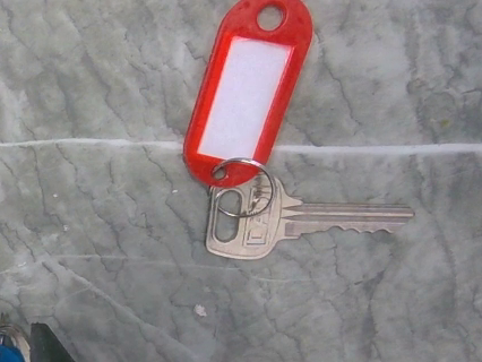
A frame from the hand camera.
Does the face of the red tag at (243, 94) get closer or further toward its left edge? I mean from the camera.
closer
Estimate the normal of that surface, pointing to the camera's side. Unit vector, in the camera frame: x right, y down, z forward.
[0.20, 0.09, -0.97]
